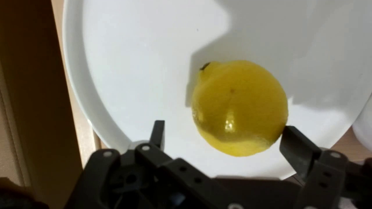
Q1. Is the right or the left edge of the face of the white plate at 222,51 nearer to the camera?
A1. left

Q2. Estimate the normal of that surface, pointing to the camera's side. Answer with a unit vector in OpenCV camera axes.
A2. (0.08, 0.26, -0.96)

